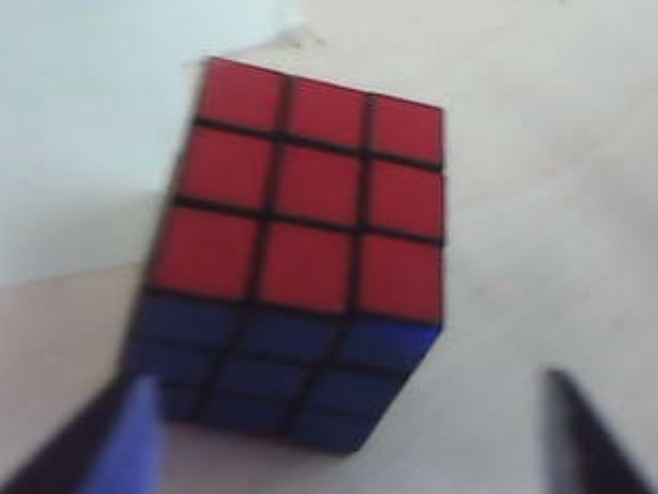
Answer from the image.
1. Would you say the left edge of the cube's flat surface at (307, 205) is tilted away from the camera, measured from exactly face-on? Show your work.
Normal (right, down, forward): (0.24, -0.50, -0.83)
Result: No.
